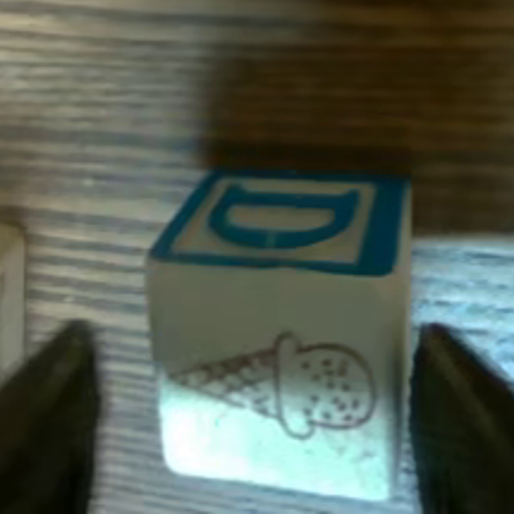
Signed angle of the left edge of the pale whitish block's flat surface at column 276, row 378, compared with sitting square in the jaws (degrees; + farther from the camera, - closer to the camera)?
11
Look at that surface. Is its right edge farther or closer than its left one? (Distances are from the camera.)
closer
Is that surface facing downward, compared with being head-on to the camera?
yes
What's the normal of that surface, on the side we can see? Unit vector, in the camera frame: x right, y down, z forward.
x=-0.20, y=0.44, z=-0.88
